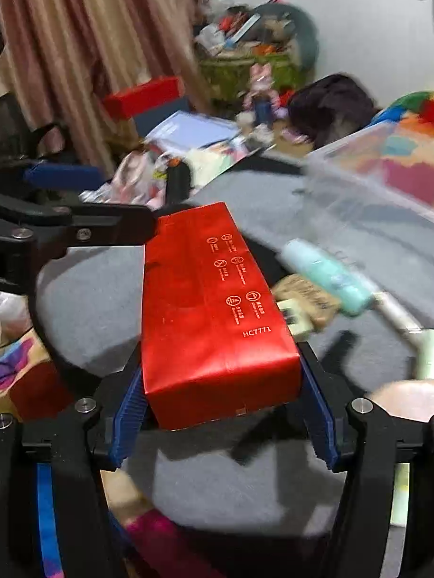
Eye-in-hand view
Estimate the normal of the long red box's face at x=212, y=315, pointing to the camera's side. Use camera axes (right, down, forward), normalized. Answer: x=-0.13, y=-0.71, z=-0.69
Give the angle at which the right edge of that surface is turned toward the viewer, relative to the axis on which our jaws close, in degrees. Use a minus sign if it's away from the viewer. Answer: 7
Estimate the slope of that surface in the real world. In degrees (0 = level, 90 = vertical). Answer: 5 degrees
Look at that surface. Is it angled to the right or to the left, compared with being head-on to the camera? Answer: to the left
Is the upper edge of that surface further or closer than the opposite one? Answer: further
